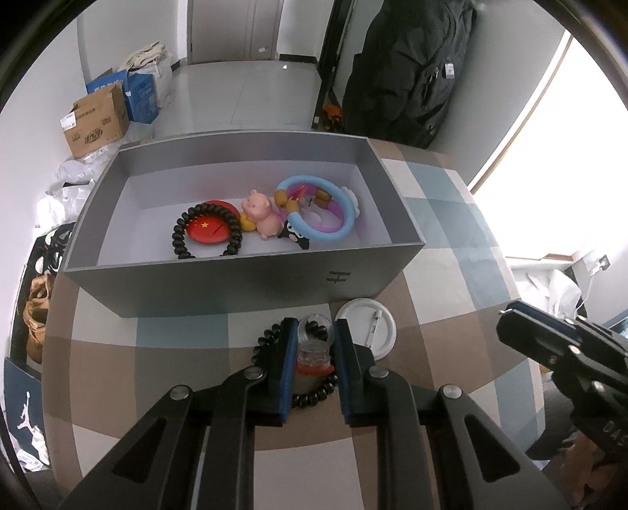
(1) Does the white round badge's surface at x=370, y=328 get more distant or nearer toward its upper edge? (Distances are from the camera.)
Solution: More distant
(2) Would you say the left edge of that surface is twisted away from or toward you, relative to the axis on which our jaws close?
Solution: Toward
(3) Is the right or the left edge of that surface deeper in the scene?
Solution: Right
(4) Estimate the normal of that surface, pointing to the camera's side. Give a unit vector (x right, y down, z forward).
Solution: x=0.16, y=-0.52, z=-0.84
